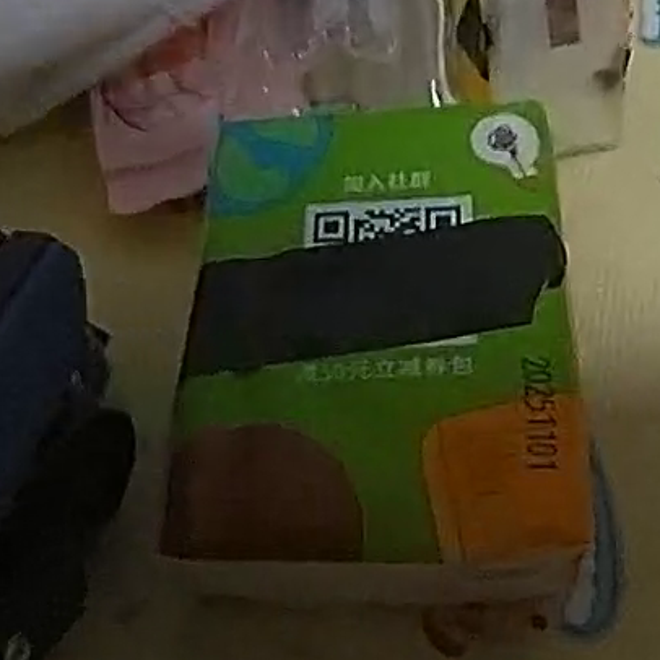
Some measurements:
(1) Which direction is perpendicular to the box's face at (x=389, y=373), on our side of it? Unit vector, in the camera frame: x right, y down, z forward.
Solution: x=-0.17, y=-0.46, z=-0.87
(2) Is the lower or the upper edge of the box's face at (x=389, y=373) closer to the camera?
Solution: The lower edge.
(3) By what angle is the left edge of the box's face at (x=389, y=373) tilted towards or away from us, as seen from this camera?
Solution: Away from us by 8°.
